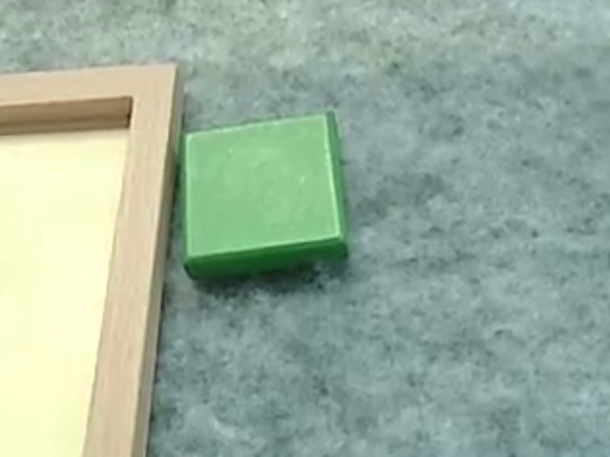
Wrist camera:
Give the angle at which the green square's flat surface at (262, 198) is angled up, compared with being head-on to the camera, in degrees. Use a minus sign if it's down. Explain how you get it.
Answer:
Normal (right, down, forward): [-0.13, -0.51, -0.85]
Result: 33
